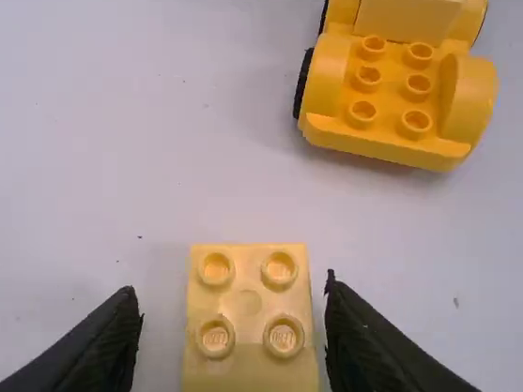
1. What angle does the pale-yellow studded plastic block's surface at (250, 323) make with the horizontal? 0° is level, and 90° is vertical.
3 deg
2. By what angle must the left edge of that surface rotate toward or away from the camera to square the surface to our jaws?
Turn it toward the camera by 6 deg
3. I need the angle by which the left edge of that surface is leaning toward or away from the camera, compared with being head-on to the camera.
Away from the camera by 3 deg
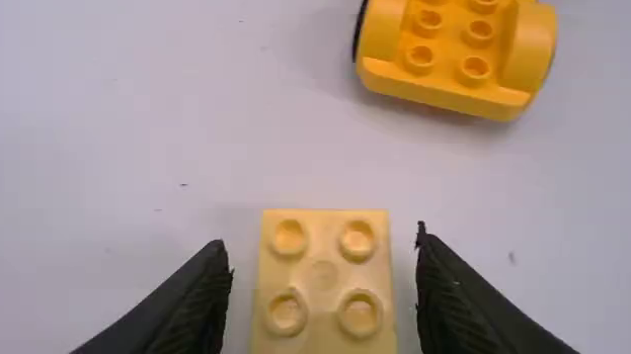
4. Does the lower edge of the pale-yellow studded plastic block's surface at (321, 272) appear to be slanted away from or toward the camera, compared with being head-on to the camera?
Toward the camera
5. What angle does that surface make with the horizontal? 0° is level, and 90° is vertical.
3 deg
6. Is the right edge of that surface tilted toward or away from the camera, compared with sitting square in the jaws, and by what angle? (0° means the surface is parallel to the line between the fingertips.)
Toward the camera by 2 deg
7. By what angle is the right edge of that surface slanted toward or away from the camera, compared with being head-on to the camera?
Toward the camera by 2 deg
